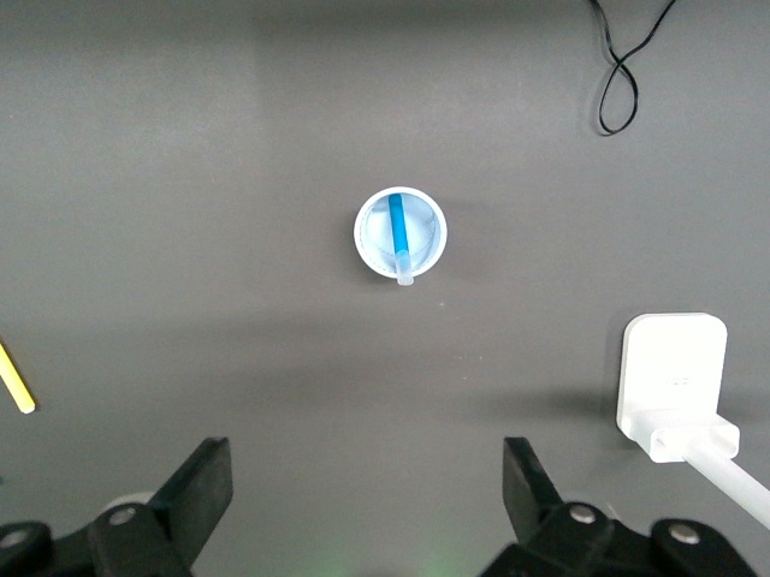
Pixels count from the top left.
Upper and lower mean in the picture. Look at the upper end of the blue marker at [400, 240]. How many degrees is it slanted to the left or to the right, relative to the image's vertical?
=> 7° to the left.
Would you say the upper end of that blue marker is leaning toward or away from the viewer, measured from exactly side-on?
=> Away from the viewer.
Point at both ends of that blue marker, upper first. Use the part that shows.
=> [394, 194] and [406, 285]
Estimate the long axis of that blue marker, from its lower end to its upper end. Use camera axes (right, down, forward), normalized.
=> [-0.09, -0.87, 0.49]
